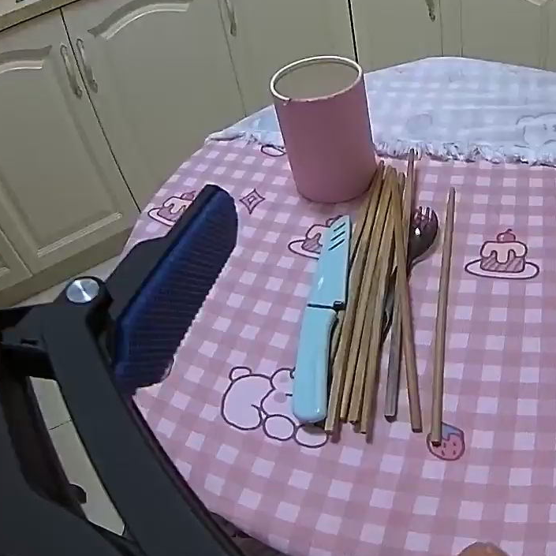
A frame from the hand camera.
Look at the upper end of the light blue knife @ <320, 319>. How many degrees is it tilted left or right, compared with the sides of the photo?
12 degrees right
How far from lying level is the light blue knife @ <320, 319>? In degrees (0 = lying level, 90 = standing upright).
3 degrees
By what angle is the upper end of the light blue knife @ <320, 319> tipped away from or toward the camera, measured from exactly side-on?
36 degrees away
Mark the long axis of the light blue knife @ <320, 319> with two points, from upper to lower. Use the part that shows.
<344, 215> and <299, 422>
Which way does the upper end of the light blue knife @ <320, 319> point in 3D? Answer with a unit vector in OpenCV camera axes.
(0.26, -0.75, 0.61)
